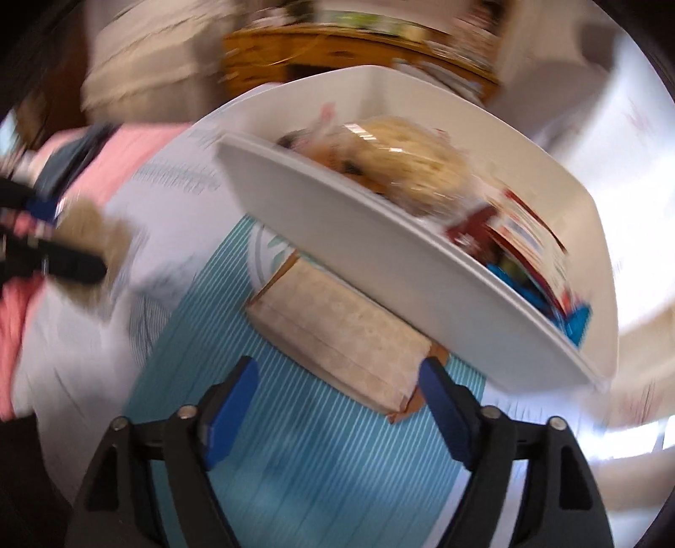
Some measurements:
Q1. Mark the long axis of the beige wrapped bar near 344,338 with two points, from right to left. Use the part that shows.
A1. 426,393 and 265,279

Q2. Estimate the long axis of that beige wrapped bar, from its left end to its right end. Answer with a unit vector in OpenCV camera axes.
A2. (0.81, 0.55, -0.22)

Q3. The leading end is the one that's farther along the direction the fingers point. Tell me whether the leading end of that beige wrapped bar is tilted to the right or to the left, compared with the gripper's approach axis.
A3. To the left

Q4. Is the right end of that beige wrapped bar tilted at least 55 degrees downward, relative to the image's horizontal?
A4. No

